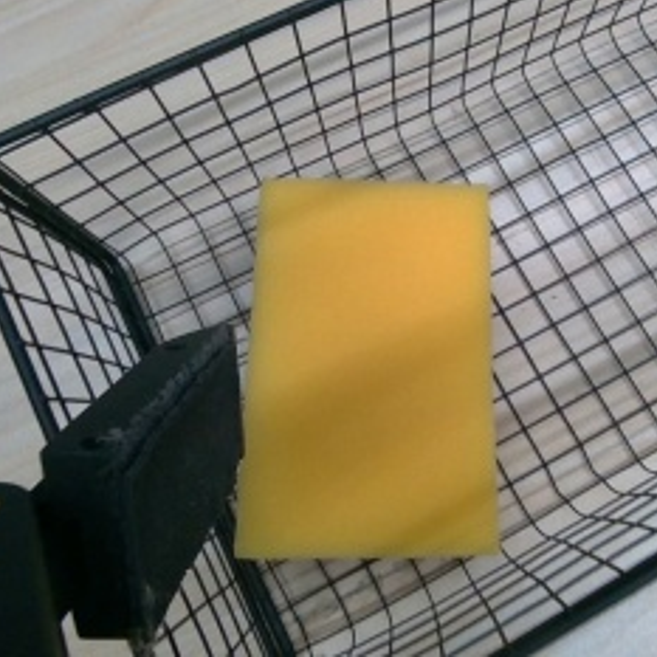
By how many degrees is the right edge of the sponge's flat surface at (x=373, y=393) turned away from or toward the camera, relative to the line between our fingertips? 2° away from the camera
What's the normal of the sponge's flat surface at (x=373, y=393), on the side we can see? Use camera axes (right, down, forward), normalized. x=-0.11, y=-0.22, z=-0.97
